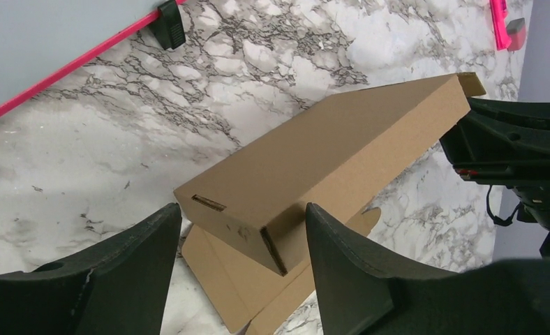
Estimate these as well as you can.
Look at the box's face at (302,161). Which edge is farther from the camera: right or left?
The left edge.

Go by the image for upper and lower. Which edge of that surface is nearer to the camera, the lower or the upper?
The lower edge.

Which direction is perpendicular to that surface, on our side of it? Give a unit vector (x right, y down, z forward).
(-0.37, -0.86, -0.36)

